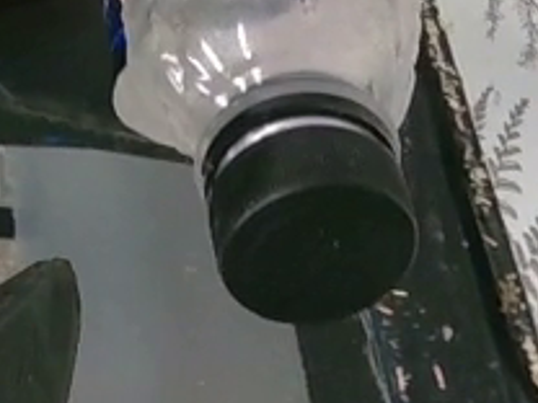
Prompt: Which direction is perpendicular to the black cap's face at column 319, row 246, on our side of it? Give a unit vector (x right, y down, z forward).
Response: x=0.08, y=0.59, z=-0.81

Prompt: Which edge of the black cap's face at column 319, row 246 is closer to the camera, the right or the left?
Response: left

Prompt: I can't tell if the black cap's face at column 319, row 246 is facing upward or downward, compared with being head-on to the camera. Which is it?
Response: down

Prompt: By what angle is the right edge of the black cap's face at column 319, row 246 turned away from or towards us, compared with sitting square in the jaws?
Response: 8° away

